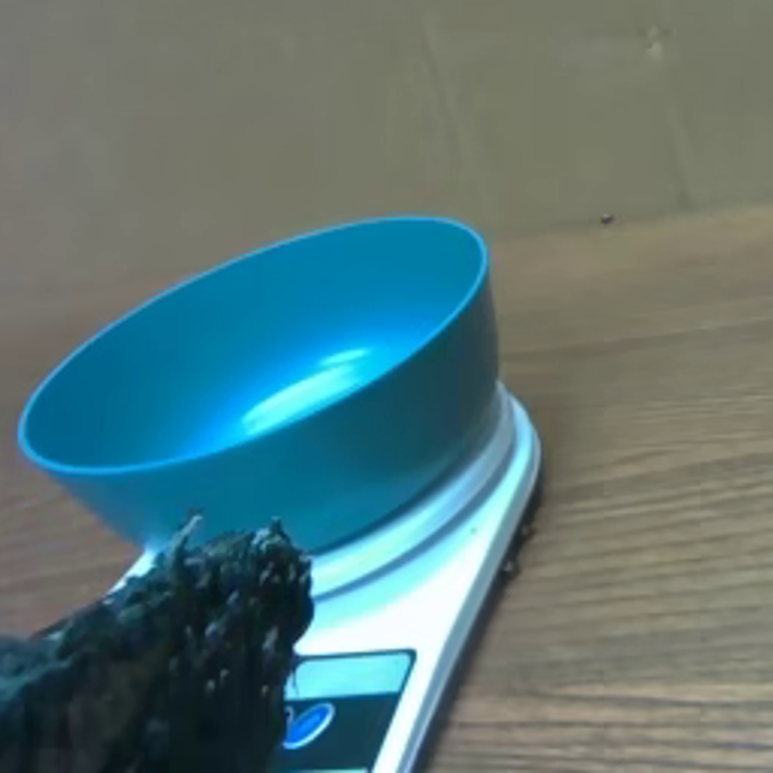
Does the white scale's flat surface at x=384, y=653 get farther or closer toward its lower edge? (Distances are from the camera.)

closer

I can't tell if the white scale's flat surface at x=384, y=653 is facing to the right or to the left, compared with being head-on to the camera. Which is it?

left

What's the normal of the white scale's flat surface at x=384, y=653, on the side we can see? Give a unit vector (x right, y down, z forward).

(-0.37, -0.77, -0.52)

